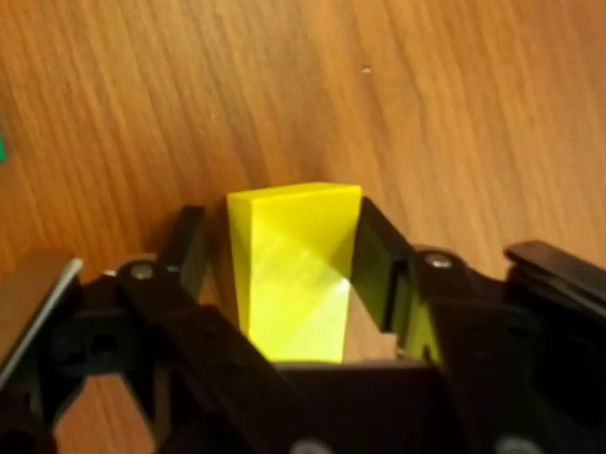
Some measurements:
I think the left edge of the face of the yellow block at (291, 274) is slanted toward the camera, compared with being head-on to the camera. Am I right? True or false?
true
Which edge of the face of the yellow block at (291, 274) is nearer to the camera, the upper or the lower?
upper
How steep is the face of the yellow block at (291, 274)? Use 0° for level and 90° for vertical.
11°
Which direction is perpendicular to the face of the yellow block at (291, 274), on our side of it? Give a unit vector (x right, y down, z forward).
x=0.40, y=0.28, z=-0.87
